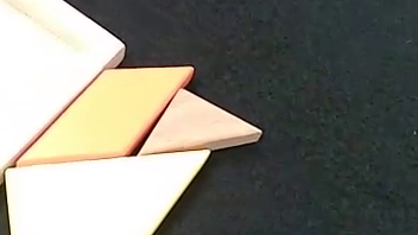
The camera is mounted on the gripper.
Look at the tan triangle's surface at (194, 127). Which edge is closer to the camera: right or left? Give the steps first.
Normal (right, down, forward): x=0.27, y=-0.48, z=-0.83
Result: The left edge.
